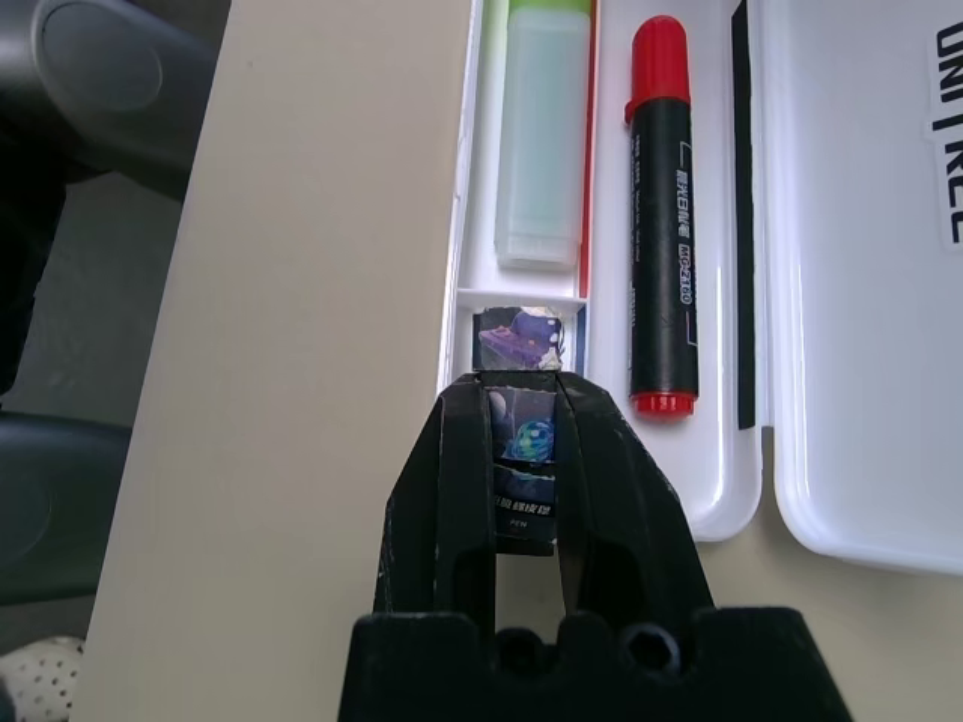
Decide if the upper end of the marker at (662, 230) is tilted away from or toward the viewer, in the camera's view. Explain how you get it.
Ends: upper (658, 16); lower (665, 420)
Axis, lower to upper (right, down, forward): (0.05, -0.98, 0.21)
Result: away
